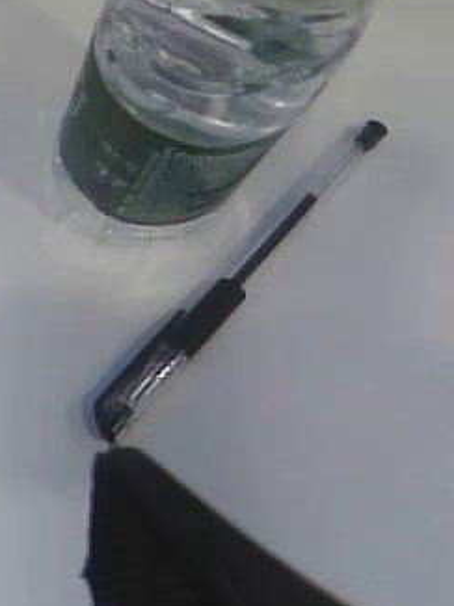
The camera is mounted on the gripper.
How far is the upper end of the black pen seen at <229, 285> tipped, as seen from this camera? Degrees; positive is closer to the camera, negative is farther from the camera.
-31
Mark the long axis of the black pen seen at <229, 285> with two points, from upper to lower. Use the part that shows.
<376, 119> and <98, 433>
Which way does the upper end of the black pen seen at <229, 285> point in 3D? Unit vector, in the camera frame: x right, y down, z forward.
[0.55, -0.68, 0.48]
